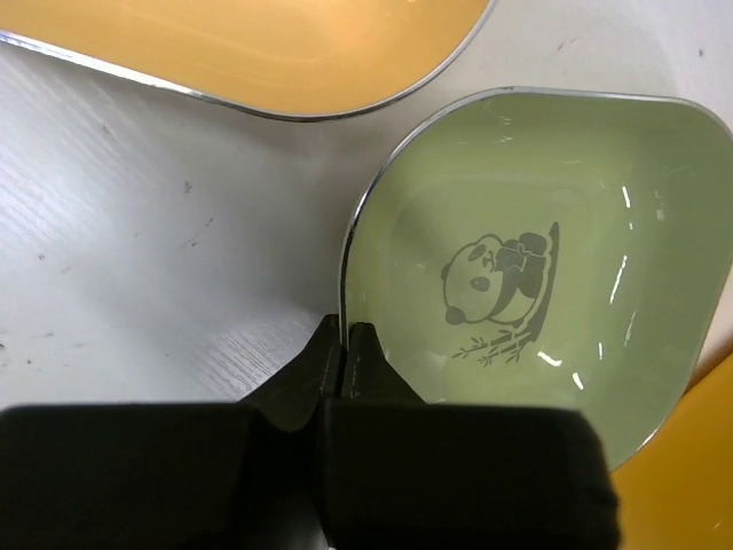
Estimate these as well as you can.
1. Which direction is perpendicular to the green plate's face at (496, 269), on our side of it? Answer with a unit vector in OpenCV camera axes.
[0.27, 0.37, -0.89]
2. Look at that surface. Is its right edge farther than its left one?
yes
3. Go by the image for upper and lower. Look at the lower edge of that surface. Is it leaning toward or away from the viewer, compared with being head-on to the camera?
away from the viewer
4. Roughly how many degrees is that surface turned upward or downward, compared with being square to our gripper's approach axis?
upward by 28 deg
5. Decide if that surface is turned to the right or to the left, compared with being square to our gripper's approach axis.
to the right
